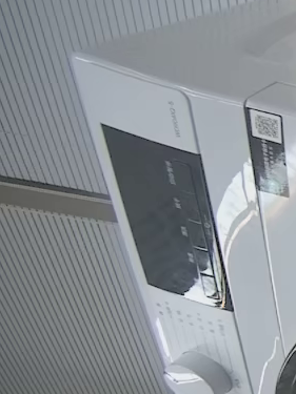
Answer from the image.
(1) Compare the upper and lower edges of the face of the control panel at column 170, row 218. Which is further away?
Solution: Lower
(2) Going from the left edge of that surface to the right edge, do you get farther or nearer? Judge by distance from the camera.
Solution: Nearer
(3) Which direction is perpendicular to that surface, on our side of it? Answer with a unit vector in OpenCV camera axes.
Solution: [-0.66, 0.41, -0.63]
